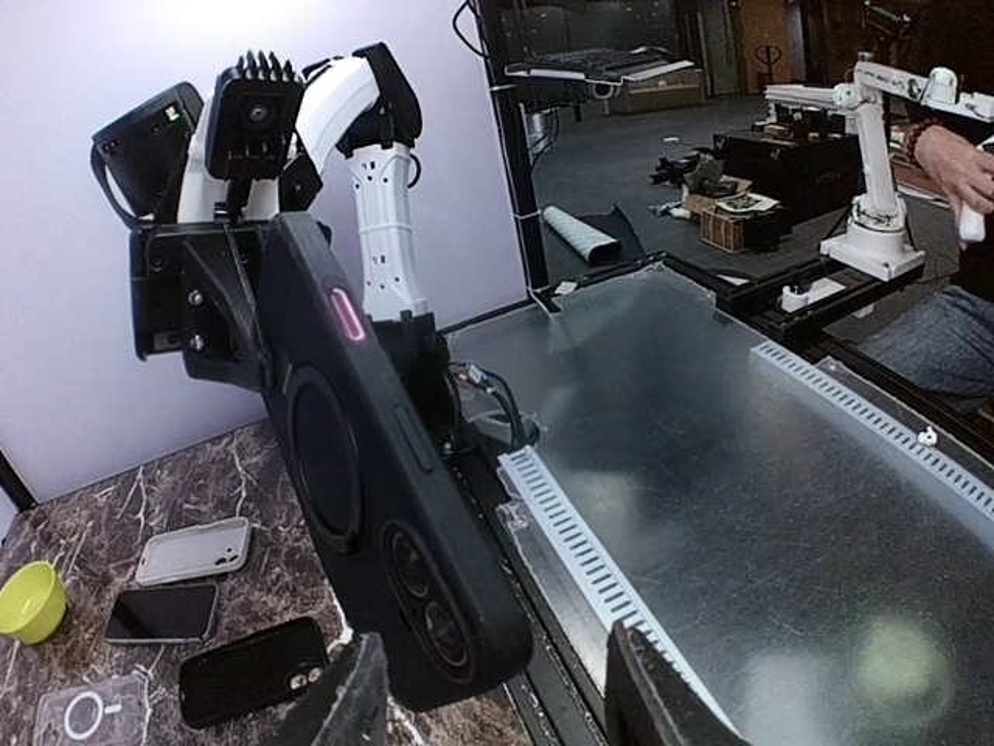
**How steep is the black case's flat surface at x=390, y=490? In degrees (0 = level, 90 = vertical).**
67°.

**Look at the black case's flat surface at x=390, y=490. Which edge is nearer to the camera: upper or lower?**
Upper.

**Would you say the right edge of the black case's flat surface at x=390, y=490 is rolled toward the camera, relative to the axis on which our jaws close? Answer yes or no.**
Yes.

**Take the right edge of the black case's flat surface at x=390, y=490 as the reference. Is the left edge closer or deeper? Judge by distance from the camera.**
Deeper.

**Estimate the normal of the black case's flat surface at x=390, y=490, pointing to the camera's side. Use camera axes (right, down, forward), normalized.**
x=-0.74, y=0.11, z=-0.66

